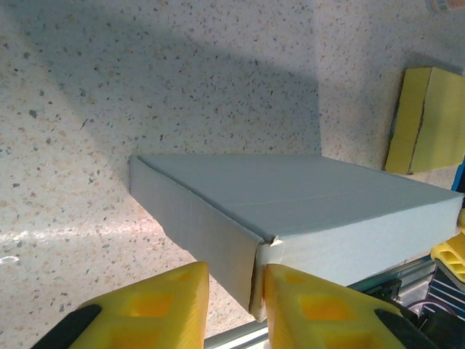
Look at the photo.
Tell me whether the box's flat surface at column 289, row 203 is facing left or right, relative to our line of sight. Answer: right
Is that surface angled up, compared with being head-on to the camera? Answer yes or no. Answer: yes
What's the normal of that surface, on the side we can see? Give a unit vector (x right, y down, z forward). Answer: (0.12, -0.96, -0.24)
